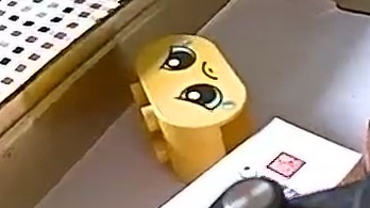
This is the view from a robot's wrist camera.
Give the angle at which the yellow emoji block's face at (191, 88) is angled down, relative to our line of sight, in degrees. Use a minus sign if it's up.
-53

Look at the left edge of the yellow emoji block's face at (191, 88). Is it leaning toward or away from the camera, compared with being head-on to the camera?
away

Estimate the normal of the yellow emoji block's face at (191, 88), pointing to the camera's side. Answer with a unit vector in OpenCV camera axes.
x=-0.15, y=-0.77, z=-0.62

